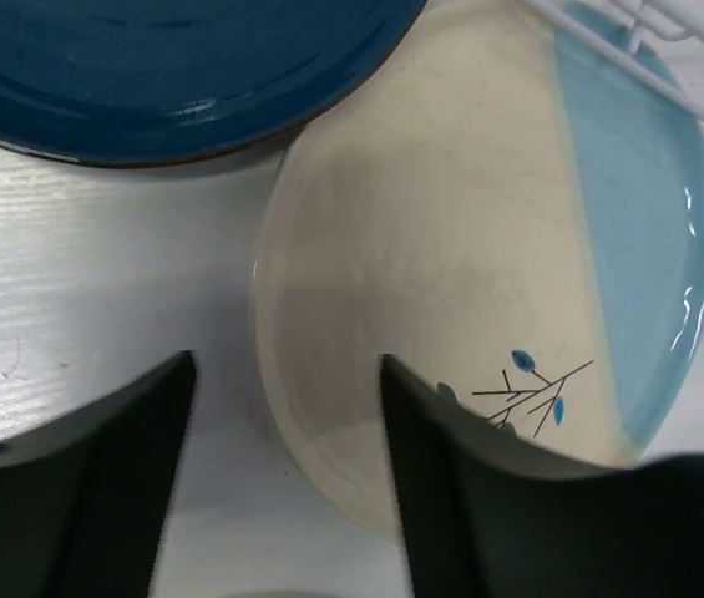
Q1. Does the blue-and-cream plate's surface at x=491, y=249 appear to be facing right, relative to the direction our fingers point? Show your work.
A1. Normal (right, down, forward): [0.39, 0.18, -0.90]
Fingers: [-0.05, -0.77, 0.64]
Result: yes

